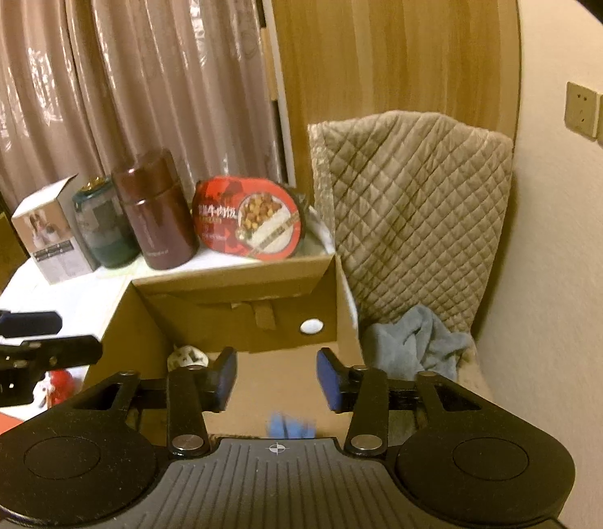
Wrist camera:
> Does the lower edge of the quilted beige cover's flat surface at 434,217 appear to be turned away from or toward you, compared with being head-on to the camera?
Away from me
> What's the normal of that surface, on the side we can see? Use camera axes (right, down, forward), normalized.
[0.02, 0.51, -0.86]
